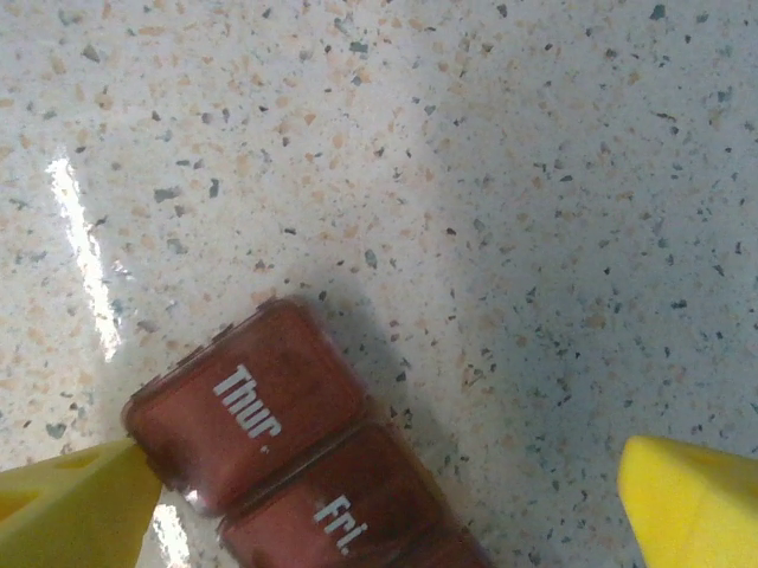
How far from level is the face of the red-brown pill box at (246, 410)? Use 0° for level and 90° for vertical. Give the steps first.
Normal (right, down, forward): (0.12, 0.05, -0.99)
Up: (0.14, 0.09, -0.99)
Result: 3°
